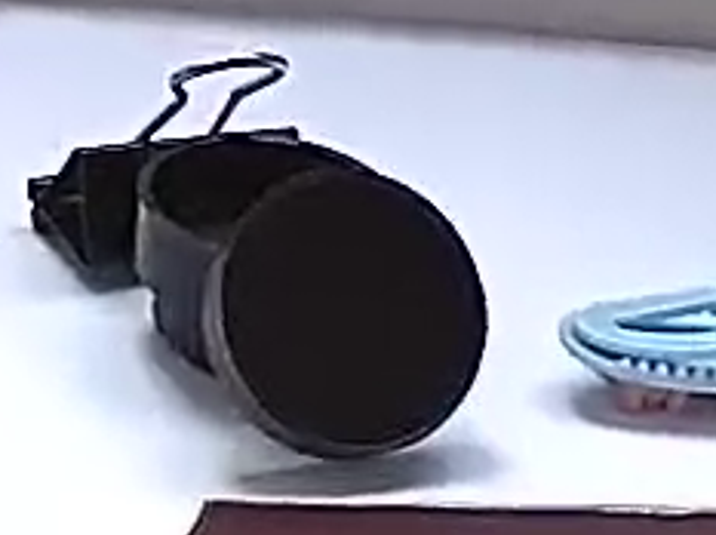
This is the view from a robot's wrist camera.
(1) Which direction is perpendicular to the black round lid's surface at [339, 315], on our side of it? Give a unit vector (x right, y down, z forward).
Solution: (0.35, -0.15, -0.92)
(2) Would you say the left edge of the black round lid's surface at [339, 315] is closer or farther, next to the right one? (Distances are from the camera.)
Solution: Closer.
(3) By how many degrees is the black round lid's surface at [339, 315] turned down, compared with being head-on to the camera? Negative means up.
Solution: -8
